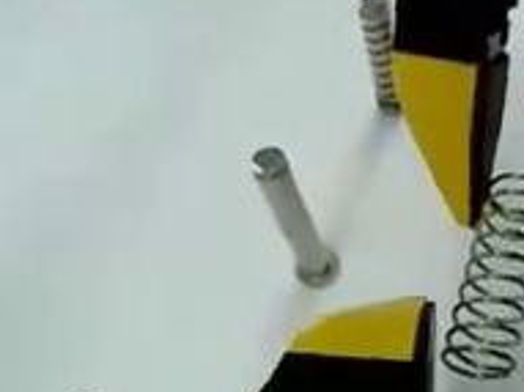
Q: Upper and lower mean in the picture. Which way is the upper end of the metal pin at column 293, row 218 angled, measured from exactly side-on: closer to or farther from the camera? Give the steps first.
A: Ends: upper column 261, row 149; lower column 328, row 286
Axis, lower to upper (right, down, forward): (-0.32, -0.65, -0.69)
Result: Closer to the camera.
